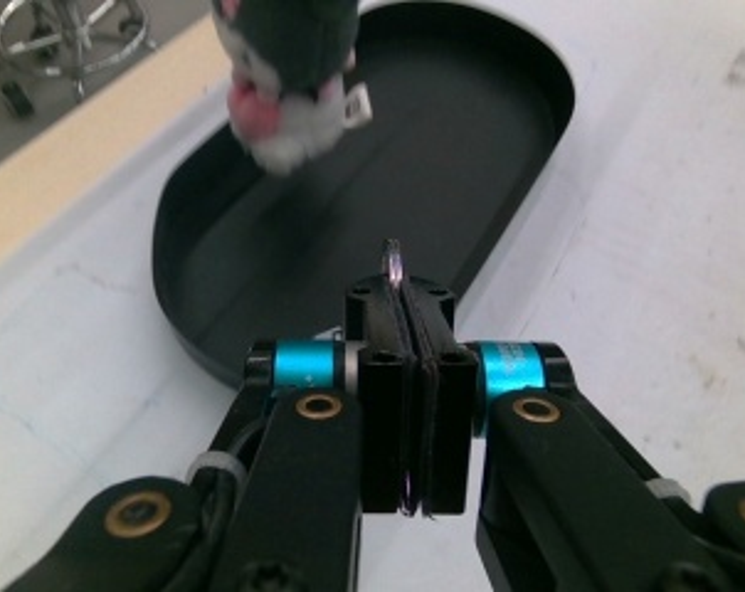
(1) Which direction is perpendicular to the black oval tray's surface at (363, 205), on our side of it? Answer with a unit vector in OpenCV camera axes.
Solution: [0.11, -0.49, -0.86]
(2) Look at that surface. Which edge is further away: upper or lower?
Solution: upper
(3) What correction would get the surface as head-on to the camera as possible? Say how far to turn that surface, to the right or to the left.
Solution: turn it left by 7°
